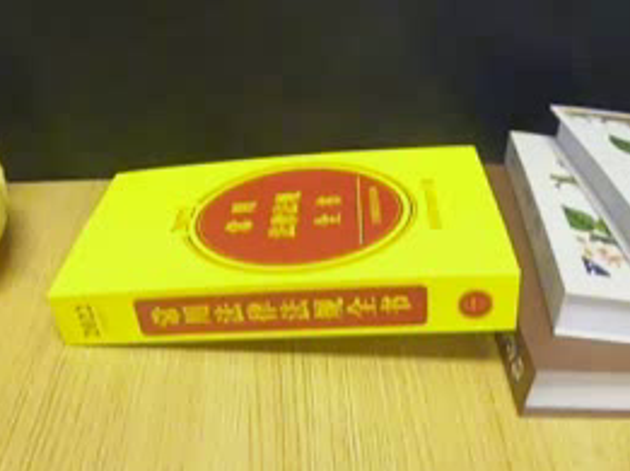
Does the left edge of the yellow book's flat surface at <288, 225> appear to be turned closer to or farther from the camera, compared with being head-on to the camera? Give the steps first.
Normal (right, down, forward): [-0.11, -0.84, -0.53]
Result: farther
